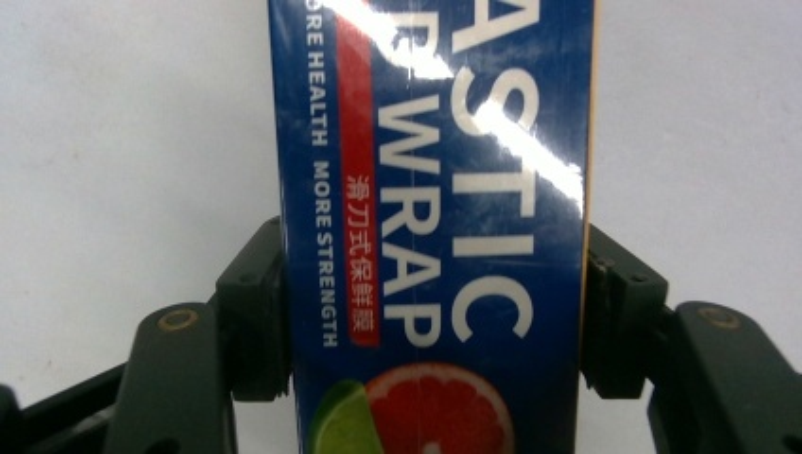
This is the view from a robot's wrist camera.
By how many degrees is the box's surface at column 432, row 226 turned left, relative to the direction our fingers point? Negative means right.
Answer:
-1
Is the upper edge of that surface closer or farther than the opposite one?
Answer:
closer
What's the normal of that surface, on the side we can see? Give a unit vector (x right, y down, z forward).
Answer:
[0.02, 0.15, -0.99]
